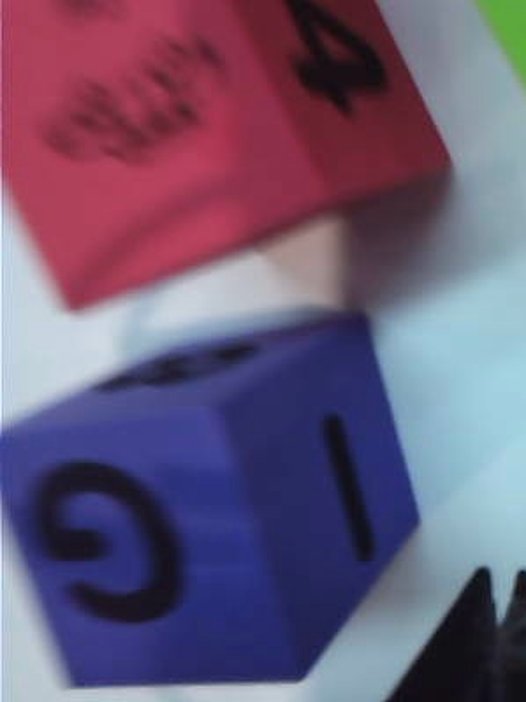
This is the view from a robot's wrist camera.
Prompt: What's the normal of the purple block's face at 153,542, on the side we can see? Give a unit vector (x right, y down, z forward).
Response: x=-0.52, y=0.33, z=-0.78

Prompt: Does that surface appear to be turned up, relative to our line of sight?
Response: Nope.

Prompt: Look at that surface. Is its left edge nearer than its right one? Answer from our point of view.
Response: Nope.

